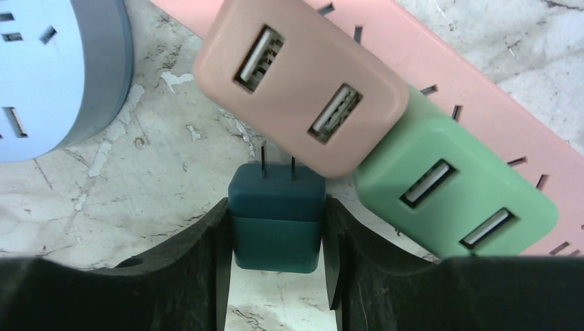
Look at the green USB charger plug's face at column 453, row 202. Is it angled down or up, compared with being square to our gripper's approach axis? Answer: up
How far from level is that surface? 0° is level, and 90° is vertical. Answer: 2°
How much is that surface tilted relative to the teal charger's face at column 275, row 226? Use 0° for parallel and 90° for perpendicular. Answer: 6°
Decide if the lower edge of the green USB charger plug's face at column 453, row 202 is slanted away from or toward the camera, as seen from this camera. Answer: away
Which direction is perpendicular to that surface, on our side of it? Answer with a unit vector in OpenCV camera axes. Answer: [-0.13, 0.37, -0.92]
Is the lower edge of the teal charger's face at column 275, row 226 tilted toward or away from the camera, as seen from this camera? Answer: away
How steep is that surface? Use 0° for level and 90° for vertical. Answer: 4°
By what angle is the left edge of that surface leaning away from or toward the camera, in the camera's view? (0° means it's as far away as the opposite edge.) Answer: away by 7°
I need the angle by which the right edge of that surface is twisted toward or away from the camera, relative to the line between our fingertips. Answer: toward by 3°
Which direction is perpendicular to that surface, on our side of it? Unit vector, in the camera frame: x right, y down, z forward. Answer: [-0.05, 0.42, -0.90]
